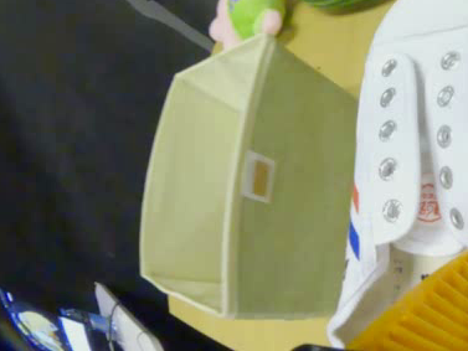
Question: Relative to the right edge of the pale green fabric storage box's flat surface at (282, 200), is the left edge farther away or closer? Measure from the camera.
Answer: Closer.

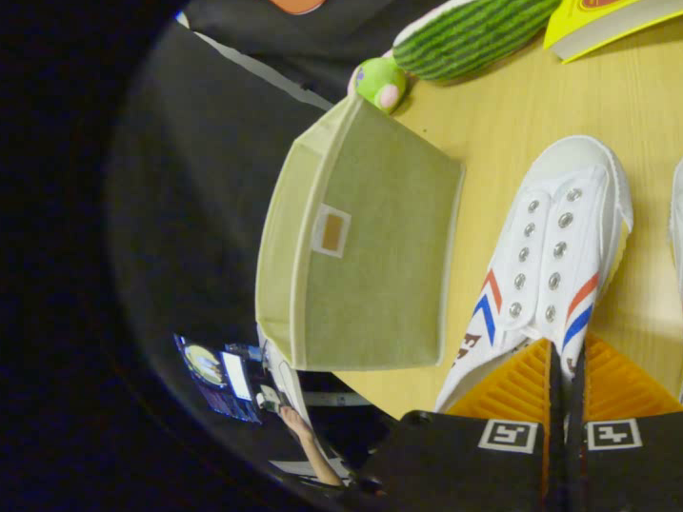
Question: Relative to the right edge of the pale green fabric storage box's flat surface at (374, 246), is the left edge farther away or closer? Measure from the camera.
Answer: Closer.

